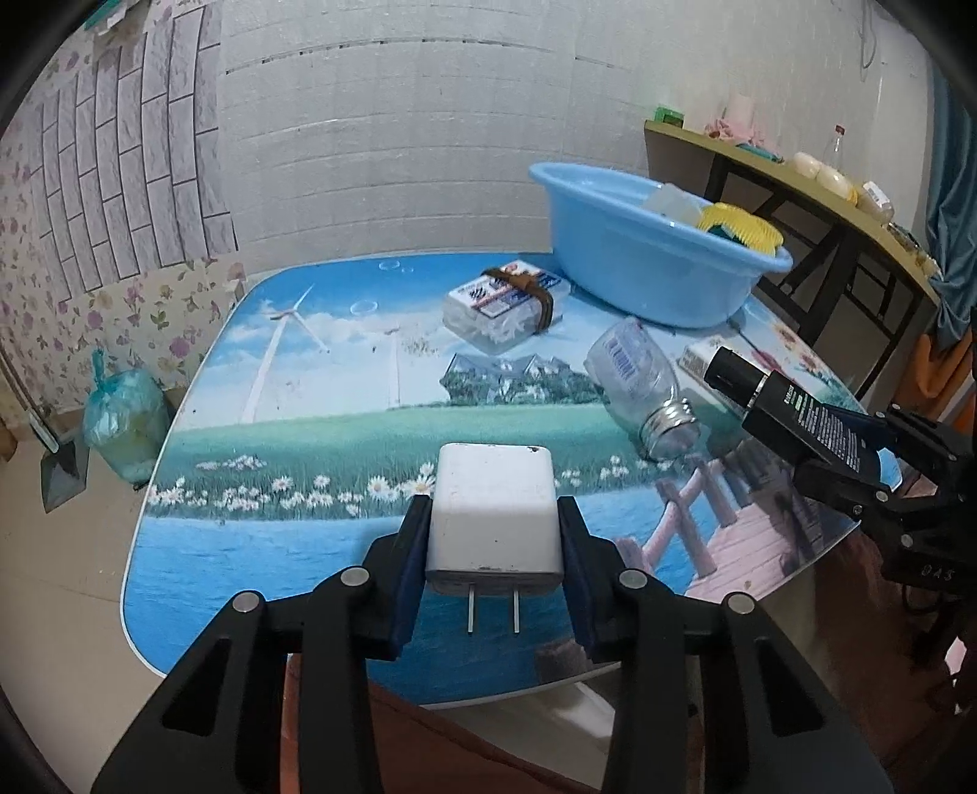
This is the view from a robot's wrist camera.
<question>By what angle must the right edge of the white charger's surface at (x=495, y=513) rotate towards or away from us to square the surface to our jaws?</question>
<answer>Turn it towards us by 3 deg.</answer>
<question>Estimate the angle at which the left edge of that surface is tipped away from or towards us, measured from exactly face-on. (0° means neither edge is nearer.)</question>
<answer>Towards us by 4 deg.</answer>
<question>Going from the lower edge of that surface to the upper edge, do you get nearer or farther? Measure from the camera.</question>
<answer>Farther.</answer>
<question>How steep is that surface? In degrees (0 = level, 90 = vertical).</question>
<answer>2 deg.</answer>
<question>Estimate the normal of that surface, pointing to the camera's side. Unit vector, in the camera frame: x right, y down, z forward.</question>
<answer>[0.05, -0.71, -0.70]</answer>
